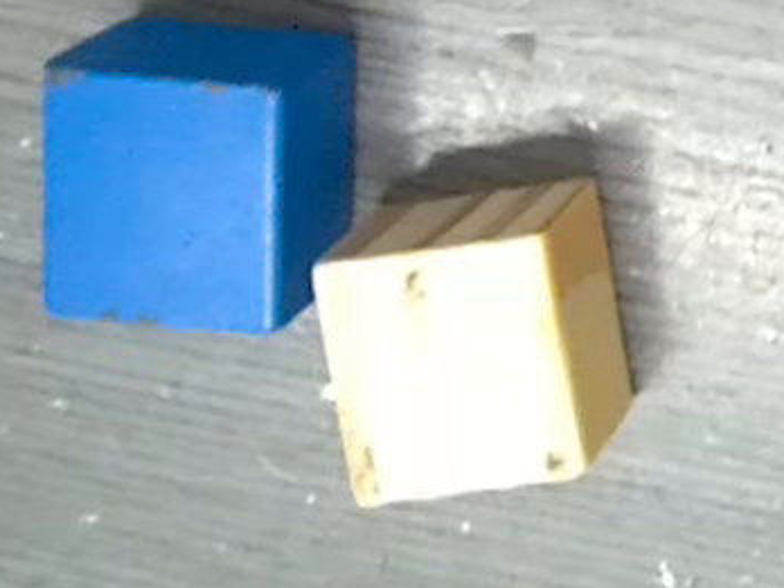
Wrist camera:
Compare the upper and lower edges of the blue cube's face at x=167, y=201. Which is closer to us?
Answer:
the upper edge
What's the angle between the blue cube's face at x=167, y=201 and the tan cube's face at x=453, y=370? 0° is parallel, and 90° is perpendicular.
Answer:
2 degrees
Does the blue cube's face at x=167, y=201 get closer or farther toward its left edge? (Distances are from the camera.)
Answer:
farther
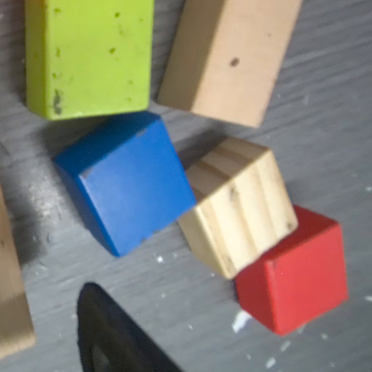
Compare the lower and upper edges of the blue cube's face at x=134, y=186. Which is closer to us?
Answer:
the upper edge
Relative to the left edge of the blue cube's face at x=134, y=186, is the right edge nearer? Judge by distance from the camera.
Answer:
no
